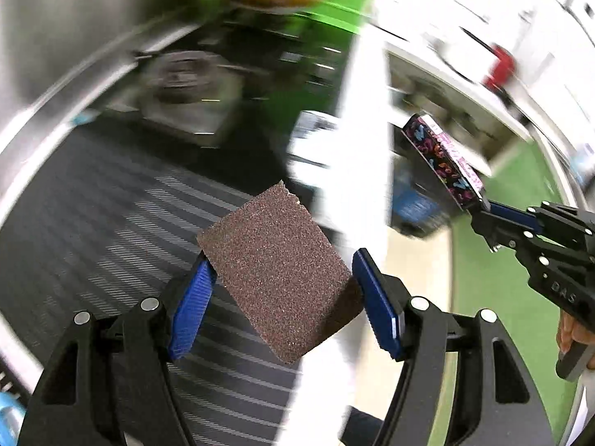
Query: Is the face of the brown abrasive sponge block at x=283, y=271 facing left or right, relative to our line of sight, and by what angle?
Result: 6 degrees right.
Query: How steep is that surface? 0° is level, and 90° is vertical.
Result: 15 degrees.
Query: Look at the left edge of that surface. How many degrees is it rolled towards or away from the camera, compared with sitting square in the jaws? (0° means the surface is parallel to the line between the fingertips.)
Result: 5 degrees towards the camera.
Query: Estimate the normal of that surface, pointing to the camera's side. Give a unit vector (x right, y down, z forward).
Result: (0.15, -0.20, -0.97)
